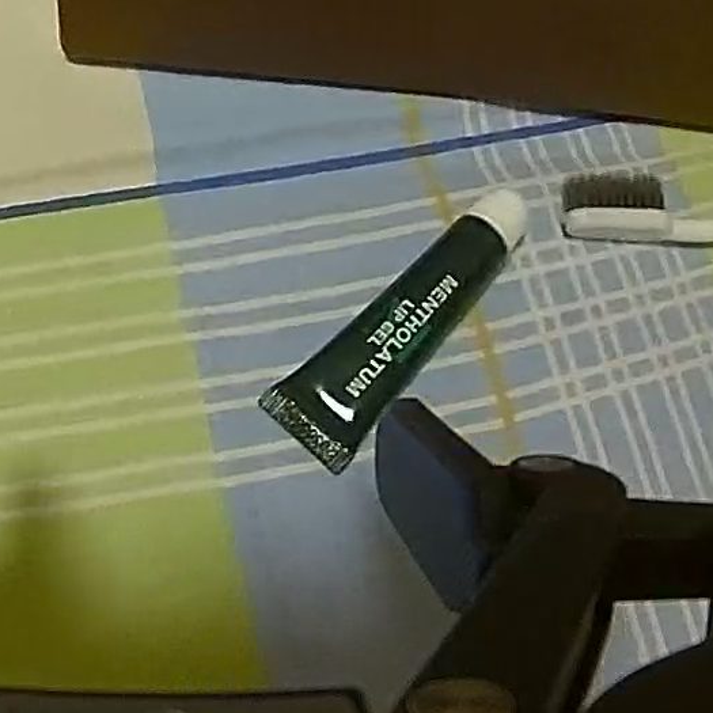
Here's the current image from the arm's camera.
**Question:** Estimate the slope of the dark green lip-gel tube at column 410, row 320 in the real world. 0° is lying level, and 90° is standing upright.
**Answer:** 1°

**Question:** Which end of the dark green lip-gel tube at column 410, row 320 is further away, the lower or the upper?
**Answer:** upper

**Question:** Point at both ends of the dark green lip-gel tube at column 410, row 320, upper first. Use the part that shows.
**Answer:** column 515, row 191 and column 301, row 445

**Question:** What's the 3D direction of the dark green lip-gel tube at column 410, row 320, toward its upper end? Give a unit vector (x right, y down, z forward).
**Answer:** x=0.61, y=-0.71, z=0.35

